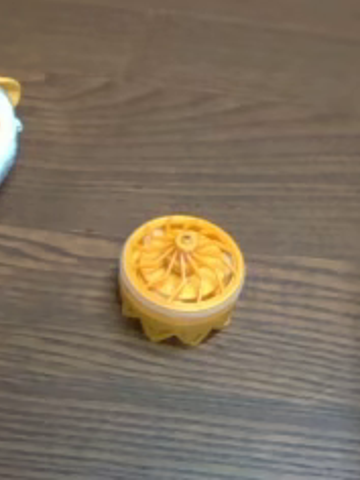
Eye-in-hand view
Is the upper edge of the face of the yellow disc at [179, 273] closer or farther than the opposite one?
Farther.
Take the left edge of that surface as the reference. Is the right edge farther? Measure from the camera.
Yes.
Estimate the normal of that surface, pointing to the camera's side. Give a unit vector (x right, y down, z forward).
[0.13, -0.66, -0.74]
